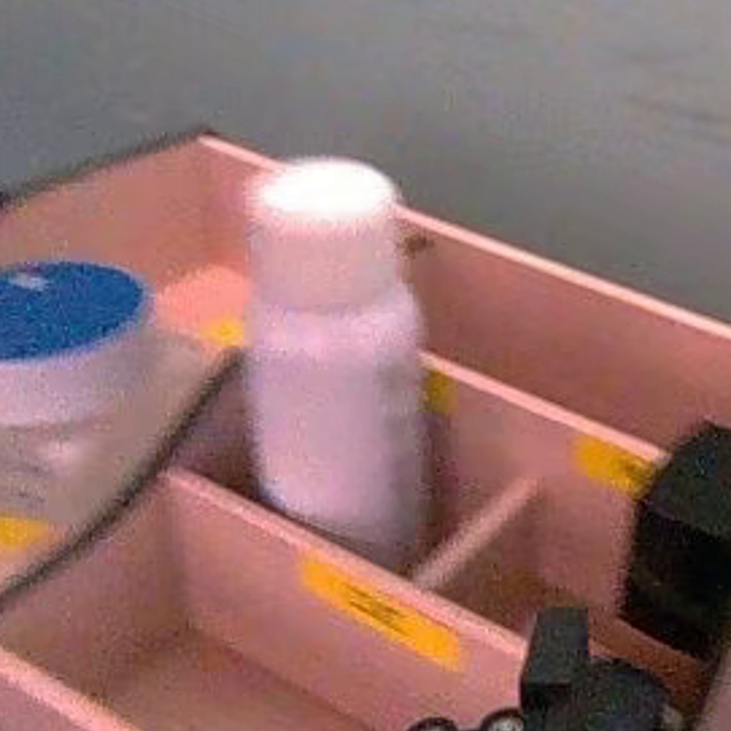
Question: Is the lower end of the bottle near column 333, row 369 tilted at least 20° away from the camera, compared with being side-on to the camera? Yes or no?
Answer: Yes.

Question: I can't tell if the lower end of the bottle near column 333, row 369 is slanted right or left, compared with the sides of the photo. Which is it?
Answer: Right.

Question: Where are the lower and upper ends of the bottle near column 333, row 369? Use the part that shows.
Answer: column 363, row 578 and column 304, row 160

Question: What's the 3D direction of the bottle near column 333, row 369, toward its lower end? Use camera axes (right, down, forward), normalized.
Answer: x=0.11, y=0.86, z=0.50

